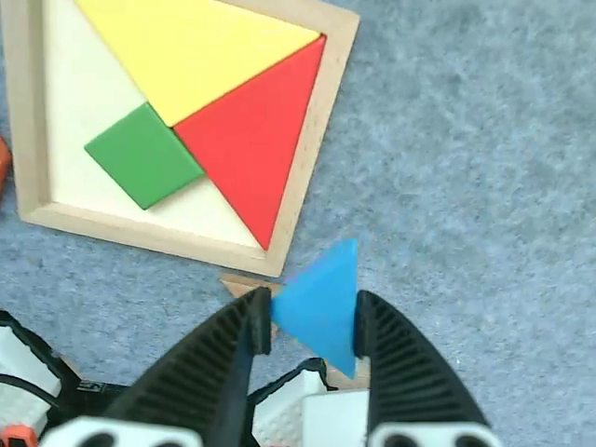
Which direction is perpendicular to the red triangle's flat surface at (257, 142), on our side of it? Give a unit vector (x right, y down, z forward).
(-0.01, 0.52, -0.85)

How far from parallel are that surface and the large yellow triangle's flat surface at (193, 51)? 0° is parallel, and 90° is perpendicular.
2°

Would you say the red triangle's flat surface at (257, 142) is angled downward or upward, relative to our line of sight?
down

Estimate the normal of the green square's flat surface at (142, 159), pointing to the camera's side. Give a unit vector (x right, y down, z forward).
(-0.05, 0.51, -0.86)

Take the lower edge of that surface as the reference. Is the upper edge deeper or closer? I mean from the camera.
closer

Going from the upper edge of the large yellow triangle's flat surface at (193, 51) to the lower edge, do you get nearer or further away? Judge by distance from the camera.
further away

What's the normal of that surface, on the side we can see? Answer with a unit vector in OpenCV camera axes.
(-0.03, 0.50, -0.87)

